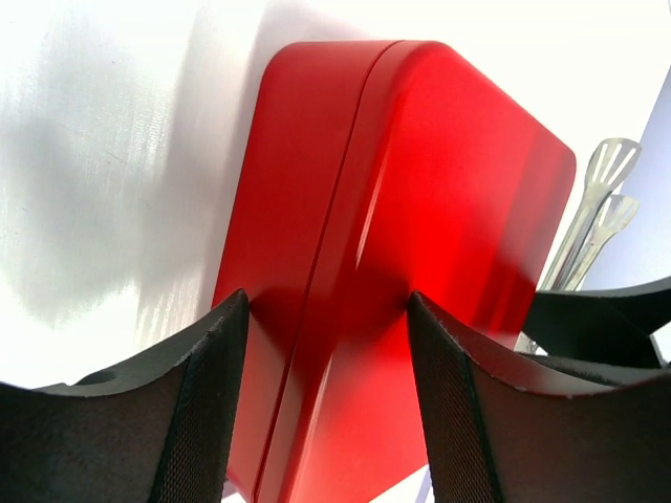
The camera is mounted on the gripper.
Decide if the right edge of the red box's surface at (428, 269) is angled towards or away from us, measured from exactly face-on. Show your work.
Normal (right, down, forward): [0.67, 0.29, -0.69]
Result: Away.

